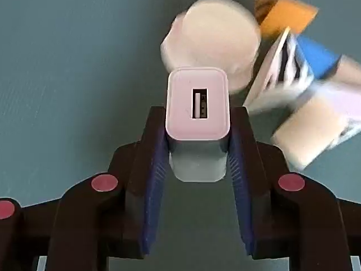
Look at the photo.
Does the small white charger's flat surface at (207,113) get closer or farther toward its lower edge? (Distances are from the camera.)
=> Closer
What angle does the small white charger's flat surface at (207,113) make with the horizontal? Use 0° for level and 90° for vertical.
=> 18°
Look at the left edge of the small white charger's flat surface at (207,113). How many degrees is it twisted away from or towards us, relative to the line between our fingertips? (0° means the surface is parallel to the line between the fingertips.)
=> 1° away from us
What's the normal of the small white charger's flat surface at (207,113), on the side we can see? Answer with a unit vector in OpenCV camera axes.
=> x=-0.05, y=-0.46, z=-0.89
